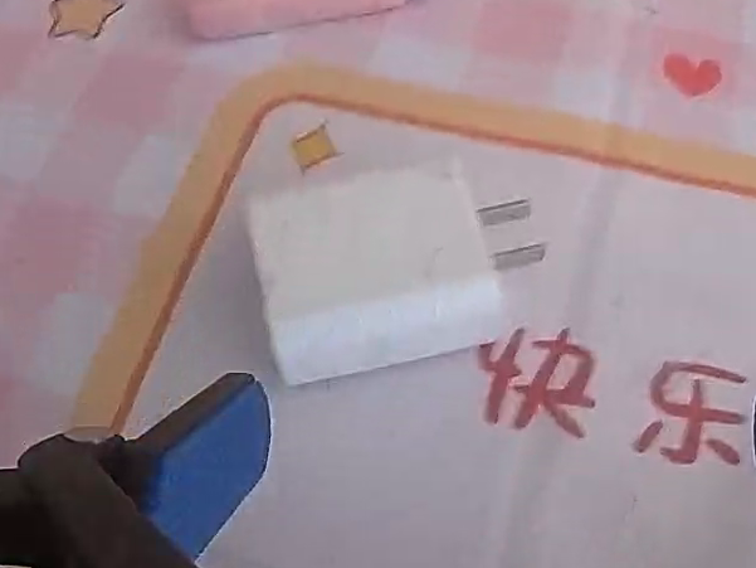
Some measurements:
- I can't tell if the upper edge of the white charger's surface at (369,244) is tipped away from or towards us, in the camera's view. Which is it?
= Away from us.
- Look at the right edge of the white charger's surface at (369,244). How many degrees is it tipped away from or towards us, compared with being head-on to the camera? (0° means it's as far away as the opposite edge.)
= 5° towards us.
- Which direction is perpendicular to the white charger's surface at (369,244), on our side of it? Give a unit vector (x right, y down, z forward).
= (-0.06, -0.47, -0.88)
